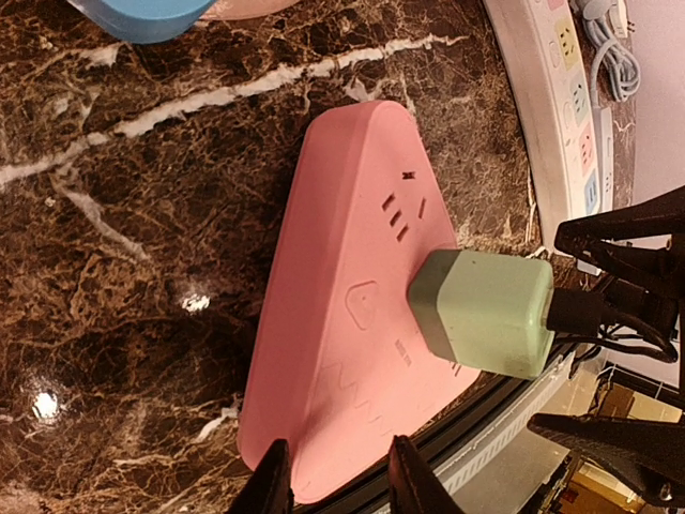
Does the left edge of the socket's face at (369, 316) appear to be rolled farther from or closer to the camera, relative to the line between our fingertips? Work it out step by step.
Normal (right, down, forward): x=0.70, y=0.08, z=-0.71
Line between the fingertips: x=1.00, y=-0.02, z=0.01
Result: closer to the camera
